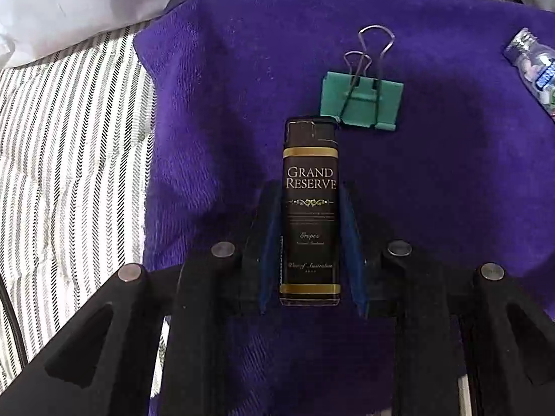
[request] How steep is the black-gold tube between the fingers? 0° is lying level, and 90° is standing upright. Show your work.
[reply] Ends: upper (314, 117); lower (309, 306)
Axis, lower to upper (right, down, forward): (0.06, -0.98, 0.20)
Up: (0.00, -0.21, -0.98)
Result: 1 degree.
